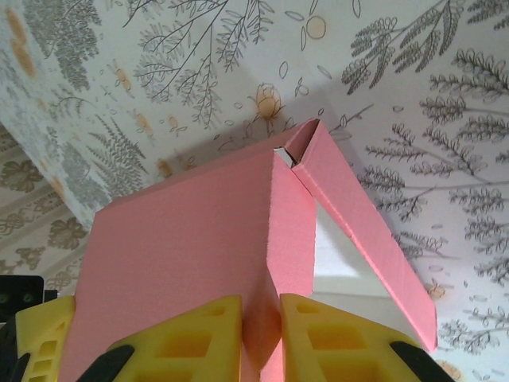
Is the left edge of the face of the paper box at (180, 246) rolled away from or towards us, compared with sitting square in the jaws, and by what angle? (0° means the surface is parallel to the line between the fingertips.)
43° away
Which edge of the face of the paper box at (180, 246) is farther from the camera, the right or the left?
left
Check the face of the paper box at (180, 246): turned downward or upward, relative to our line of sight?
up
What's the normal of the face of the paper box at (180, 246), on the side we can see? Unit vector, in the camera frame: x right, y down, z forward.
(-0.69, -0.27, -0.67)
